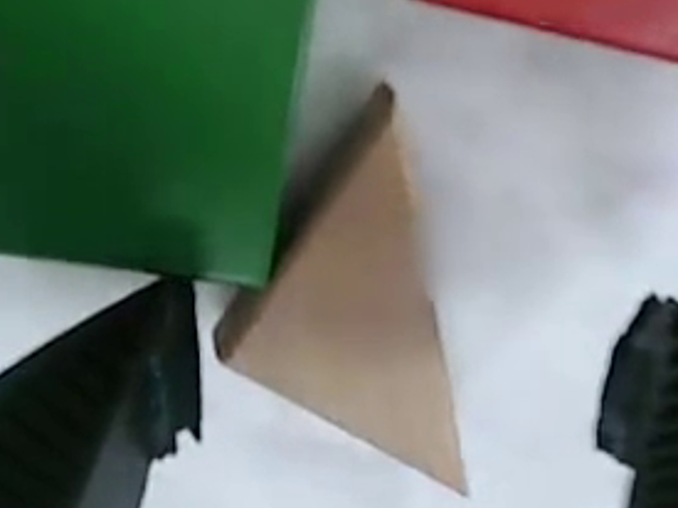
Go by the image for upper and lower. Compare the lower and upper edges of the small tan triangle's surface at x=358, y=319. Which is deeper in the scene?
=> lower
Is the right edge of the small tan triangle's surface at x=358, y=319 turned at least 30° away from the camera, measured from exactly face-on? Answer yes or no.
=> no
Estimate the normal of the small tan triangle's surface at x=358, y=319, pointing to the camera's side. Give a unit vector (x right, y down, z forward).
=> (0.25, 0.39, -0.89)
